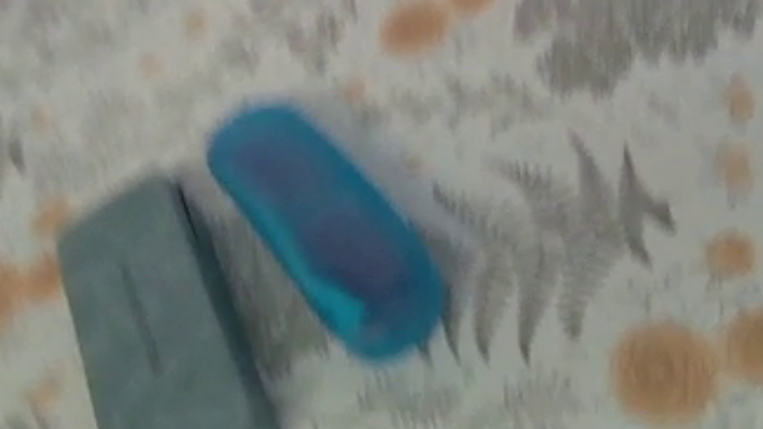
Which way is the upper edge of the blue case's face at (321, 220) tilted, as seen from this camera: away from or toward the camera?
Away
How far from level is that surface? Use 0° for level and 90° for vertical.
1 degree
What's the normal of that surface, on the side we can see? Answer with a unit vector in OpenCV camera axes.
[-0.37, -0.50, -0.78]
